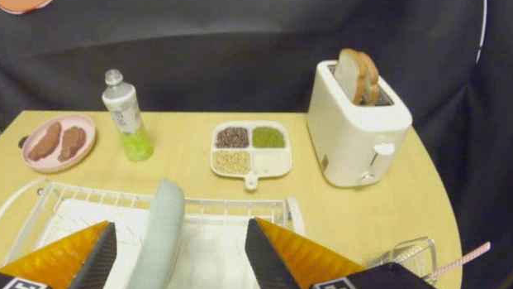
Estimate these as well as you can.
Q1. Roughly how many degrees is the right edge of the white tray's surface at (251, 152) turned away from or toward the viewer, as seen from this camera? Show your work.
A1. Normal (right, down, forward): [0.05, -0.73, -0.68]
Result: 4 deg away from the viewer

